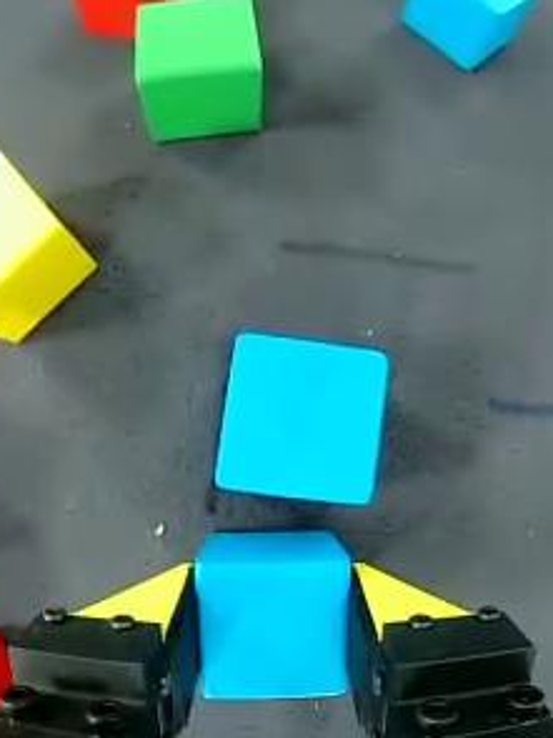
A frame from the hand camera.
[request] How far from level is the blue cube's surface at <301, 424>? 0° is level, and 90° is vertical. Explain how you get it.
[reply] Normal (right, down, forward): [0.02, -0.13, -0.99]
Up: [0.03, -0.13, -0.99]
Result: 1 degree
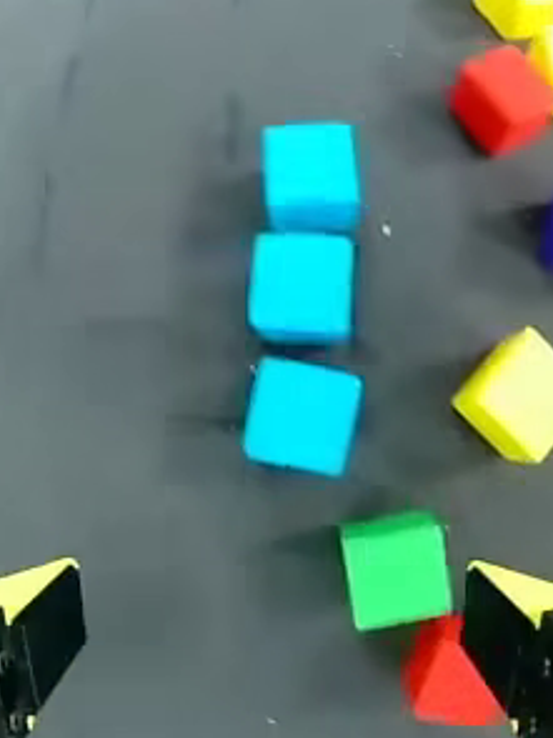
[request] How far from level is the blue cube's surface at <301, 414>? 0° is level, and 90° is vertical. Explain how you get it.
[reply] Normal (right, down, forward): [-0.07, -0.12, -0.99]
Up: [-0.10, -0.12, -0.99]
Result: 2 degrees
